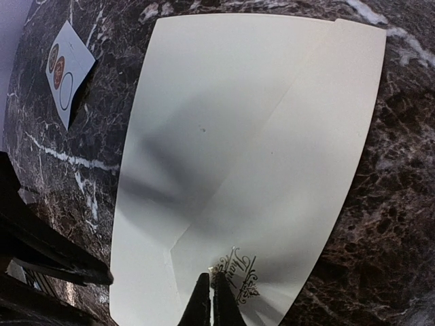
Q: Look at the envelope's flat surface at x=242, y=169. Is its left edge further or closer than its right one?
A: Further
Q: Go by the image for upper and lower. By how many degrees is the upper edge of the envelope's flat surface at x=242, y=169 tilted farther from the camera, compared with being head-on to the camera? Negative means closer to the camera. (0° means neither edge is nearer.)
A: -3
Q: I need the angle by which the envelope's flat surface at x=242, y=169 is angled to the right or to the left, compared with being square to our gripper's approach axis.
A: 33 deg left
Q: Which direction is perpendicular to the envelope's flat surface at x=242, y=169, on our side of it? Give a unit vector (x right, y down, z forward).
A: (-0.50, 0.03, -0.87)
